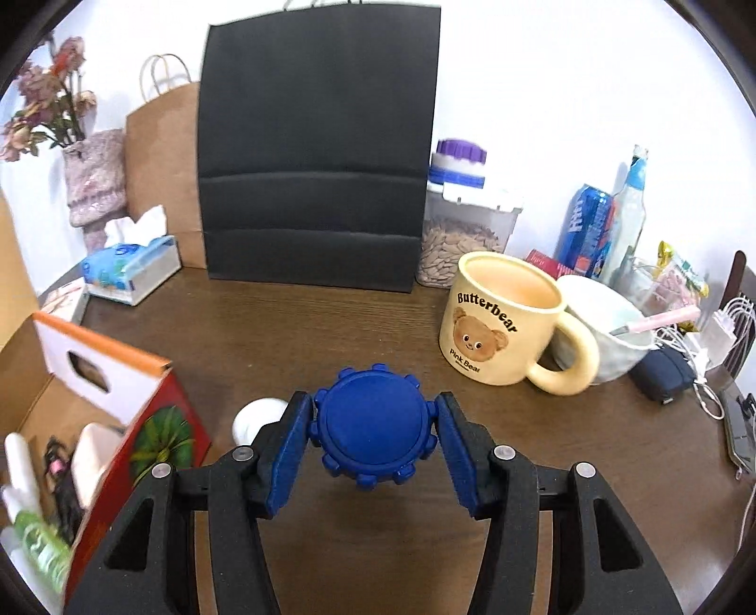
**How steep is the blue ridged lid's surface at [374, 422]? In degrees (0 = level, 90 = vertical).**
15°

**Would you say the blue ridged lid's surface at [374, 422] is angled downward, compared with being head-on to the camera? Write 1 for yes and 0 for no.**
0

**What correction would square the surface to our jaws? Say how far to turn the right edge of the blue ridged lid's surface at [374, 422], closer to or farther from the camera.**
turn it closer to the camera by 3°

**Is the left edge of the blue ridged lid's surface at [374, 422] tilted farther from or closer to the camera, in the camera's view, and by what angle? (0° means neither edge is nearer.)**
closer by 4°

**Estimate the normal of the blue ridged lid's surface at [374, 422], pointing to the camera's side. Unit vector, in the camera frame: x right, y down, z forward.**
[0.07, -0.65, -0.76]

